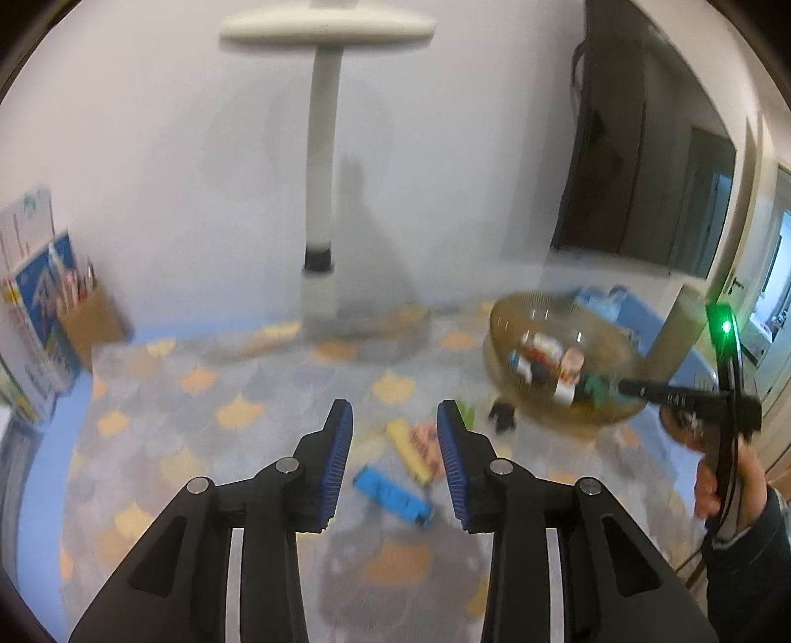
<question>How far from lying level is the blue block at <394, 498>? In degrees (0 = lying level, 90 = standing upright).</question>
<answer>0°</answer>
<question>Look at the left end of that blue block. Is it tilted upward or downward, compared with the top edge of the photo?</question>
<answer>up</answer>
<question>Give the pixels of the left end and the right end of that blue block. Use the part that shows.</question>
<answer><357, 473> and <431, 521></answer>
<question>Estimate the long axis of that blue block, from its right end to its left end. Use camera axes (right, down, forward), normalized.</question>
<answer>(-0.81, -0.41, 0.42)</answer>
